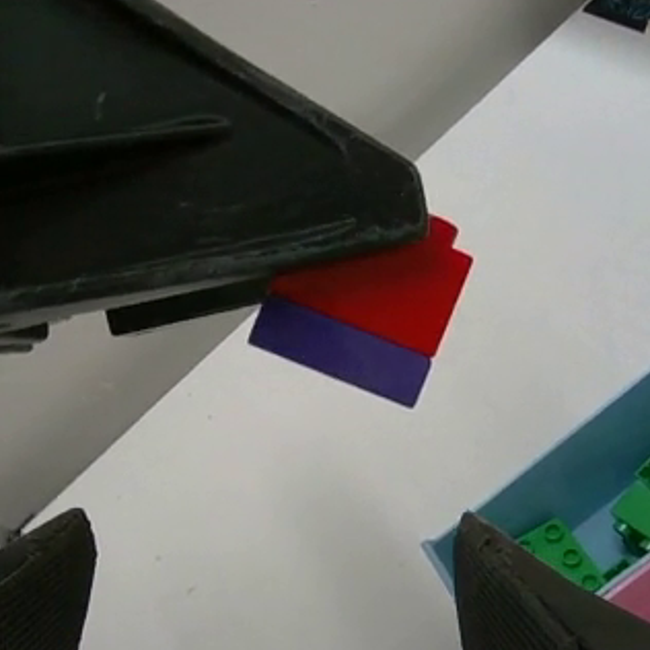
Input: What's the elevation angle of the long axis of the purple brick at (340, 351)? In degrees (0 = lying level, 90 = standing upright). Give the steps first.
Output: Ends: left (257, 317); right (423, 384)
Axis, right to left (right, down, forward): [-0.92, -0.37, -0.11]
Up: [-0.56, -0.56, -0.61]
Result: 53 degrees
